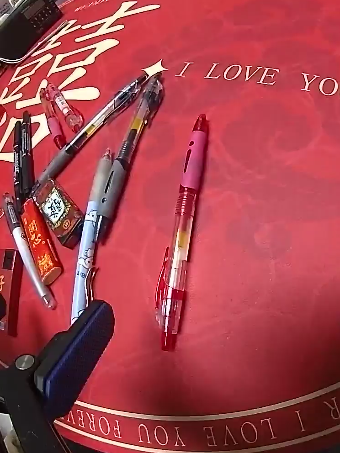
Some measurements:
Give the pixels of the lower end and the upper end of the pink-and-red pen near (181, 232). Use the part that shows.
(163, 350) and (205, 115)
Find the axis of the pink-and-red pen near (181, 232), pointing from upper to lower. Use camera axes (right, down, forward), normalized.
x=-0.19, y=0.95, z=-0.23
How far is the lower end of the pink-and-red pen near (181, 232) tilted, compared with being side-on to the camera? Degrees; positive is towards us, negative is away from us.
15
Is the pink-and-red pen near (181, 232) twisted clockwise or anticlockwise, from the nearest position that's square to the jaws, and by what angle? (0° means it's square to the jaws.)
Clockwise by 9 deg.
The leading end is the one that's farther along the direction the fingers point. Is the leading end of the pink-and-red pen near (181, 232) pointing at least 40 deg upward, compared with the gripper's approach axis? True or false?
True.
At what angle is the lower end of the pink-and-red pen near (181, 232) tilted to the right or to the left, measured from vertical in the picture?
Left by 10 deg.
